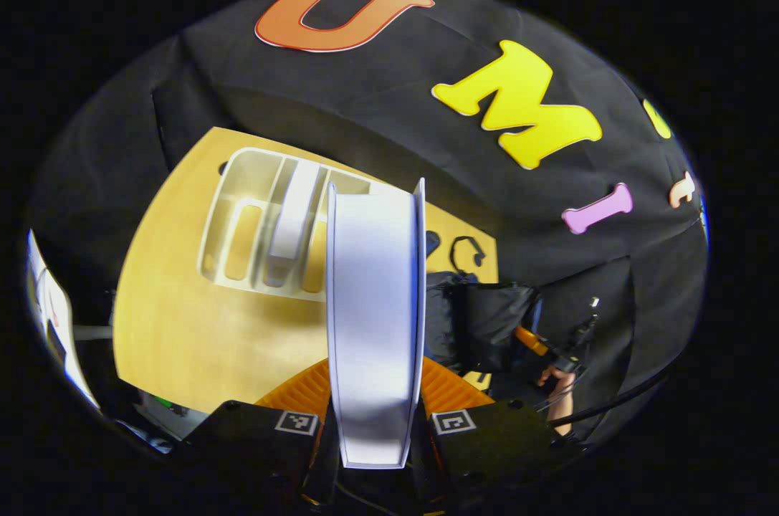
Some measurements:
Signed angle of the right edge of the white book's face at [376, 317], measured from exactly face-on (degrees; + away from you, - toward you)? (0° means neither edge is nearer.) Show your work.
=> Normal (right, down, forward): [0.11, -0.10, -0.99]
Result: 3
